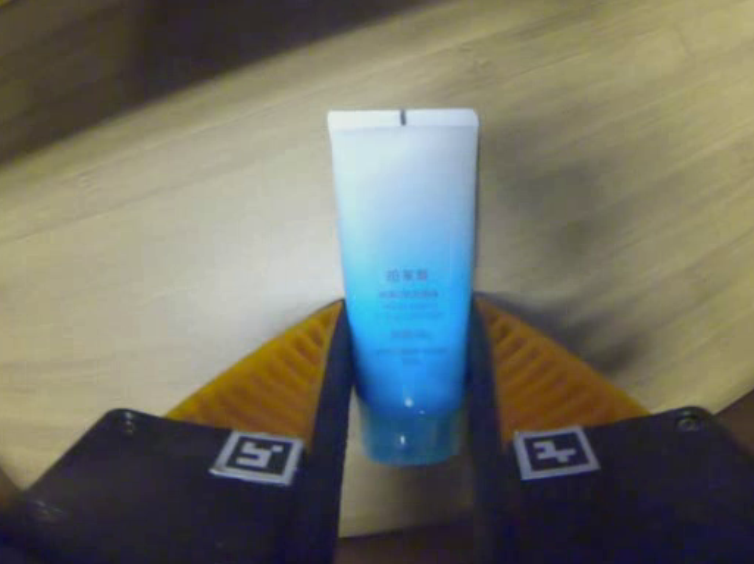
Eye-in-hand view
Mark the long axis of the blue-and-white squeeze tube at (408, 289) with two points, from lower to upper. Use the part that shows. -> (413, 465) and (404, 109)
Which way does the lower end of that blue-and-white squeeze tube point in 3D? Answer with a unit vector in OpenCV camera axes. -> (0.03, 0.93, 0.38)
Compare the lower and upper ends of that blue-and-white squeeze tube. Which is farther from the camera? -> the lower end
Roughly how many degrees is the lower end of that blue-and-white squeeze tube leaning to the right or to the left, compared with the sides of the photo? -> 1° to the right
